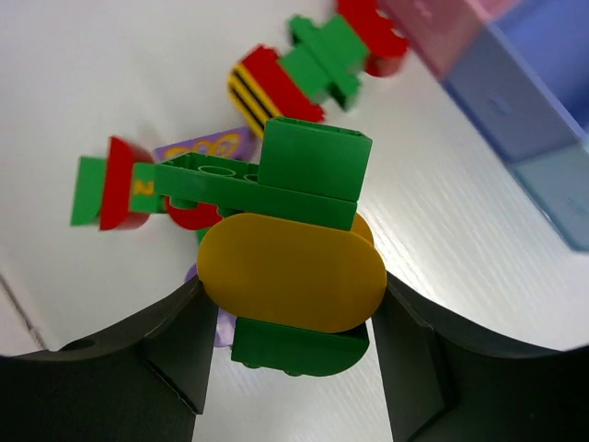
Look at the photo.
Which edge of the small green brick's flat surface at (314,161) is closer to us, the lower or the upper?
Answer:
the upper edge
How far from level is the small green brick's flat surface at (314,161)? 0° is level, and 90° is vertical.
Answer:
18°
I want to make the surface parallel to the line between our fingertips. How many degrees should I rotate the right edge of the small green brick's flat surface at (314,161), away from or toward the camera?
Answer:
turn it 3° away from the camera
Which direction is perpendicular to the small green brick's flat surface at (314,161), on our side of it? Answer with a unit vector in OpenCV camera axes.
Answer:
[-0.06, 0.30, -0.95]
